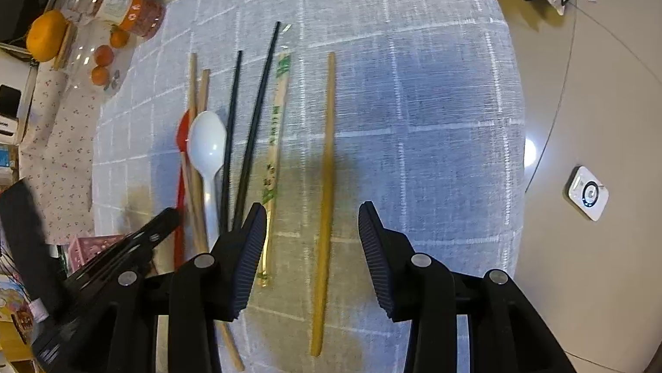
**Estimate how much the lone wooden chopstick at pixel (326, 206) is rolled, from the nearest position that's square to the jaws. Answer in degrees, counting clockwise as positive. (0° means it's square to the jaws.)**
3

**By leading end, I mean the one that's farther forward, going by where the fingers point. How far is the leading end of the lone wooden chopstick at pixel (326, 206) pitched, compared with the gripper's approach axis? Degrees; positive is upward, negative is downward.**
70

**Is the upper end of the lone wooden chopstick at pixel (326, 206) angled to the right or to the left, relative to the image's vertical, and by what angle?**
3 degrees right

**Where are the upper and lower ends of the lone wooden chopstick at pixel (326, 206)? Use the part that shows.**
(332, 52) and (315, 357)

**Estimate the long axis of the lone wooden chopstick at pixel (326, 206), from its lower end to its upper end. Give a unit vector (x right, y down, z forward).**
x=0.05, y=-1.00, z=-0.06

